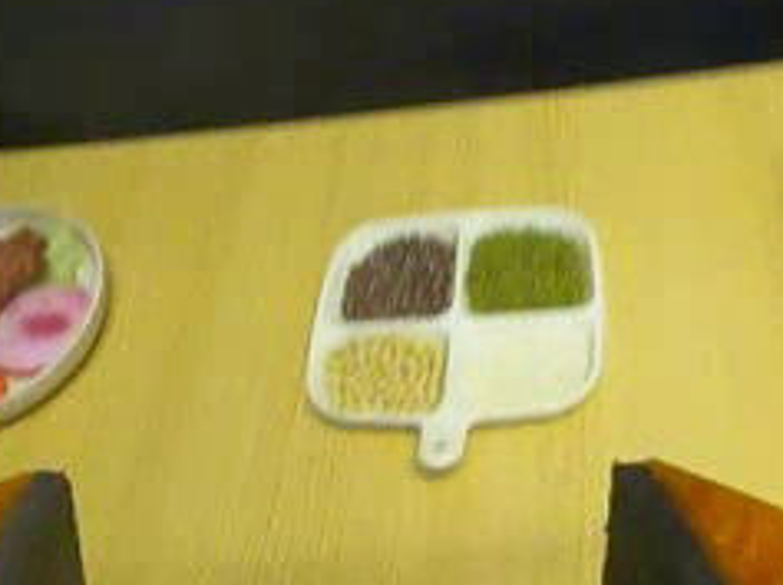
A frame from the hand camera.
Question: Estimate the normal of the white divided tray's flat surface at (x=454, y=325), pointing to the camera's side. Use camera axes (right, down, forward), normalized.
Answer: (-0.23, -0.65, -0.72)

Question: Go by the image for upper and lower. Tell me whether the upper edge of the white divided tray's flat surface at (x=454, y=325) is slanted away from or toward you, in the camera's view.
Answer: away from me

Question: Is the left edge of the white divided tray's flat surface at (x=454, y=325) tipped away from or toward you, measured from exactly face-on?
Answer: away from me

